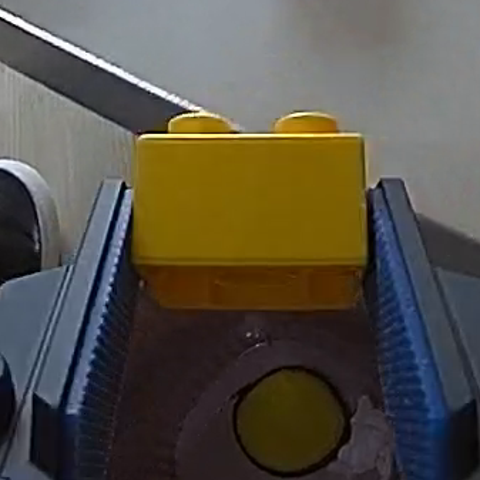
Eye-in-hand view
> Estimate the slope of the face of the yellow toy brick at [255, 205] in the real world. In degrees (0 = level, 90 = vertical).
7 degrees
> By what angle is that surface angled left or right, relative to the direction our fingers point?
left by 6 degrees
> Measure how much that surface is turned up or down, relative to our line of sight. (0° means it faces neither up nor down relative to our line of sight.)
up by 14 degrees
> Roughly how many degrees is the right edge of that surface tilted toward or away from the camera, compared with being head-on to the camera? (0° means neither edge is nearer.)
toward the camera by 4 degrees
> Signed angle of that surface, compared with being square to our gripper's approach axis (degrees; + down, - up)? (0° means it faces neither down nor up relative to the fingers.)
-42
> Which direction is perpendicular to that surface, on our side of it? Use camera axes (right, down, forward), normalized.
x=-0.09, y=-0.20, z=-0.98
